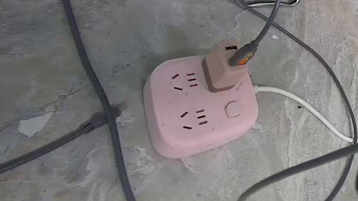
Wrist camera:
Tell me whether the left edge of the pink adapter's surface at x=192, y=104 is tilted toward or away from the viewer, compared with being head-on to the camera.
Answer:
toward
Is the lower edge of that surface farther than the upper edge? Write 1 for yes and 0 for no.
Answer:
0
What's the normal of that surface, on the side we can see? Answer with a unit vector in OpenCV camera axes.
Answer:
(0.22, -0.38, -0.90)
